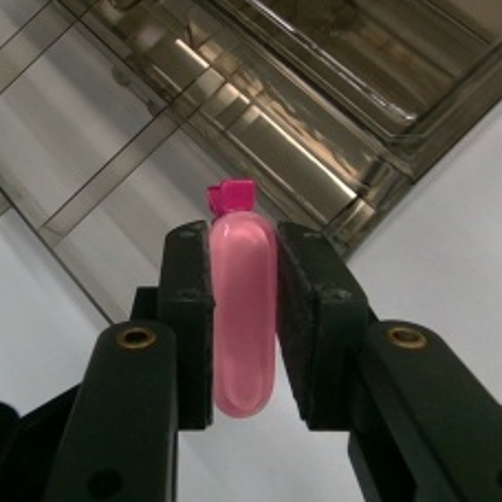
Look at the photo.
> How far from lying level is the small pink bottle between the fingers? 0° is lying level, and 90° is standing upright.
18 degrees
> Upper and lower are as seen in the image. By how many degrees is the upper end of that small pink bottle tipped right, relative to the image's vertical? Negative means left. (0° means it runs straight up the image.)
1
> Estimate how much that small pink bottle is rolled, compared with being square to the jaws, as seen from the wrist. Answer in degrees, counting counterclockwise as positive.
0
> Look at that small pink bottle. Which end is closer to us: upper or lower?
the upper end
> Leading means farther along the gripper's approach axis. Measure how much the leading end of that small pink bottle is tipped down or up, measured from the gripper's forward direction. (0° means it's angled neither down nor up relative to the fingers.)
up by 75 degrees
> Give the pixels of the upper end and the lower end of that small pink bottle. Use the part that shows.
(246, 181) and (243, 417)
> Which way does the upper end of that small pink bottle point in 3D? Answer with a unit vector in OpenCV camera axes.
(0.01, -1.00, -0.08)
